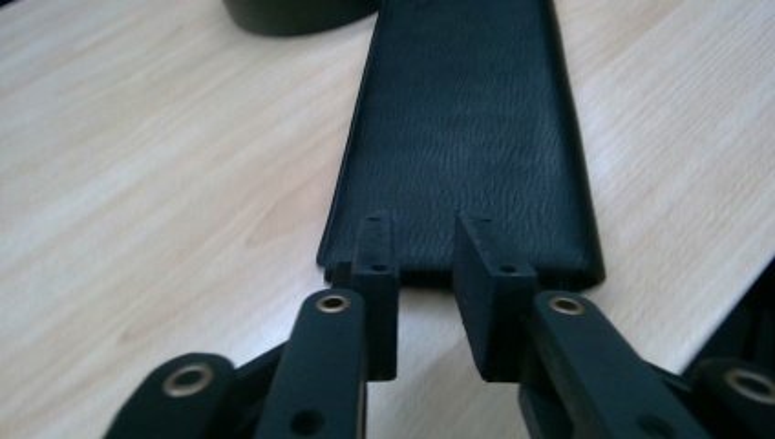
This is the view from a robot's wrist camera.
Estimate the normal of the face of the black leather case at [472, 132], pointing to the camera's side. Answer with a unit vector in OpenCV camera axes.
x=-0.18, y=-0.54, z=-0.82
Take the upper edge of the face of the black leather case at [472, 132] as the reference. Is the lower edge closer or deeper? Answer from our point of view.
Closer.
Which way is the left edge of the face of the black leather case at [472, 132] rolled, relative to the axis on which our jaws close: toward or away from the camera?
Away from the camera.
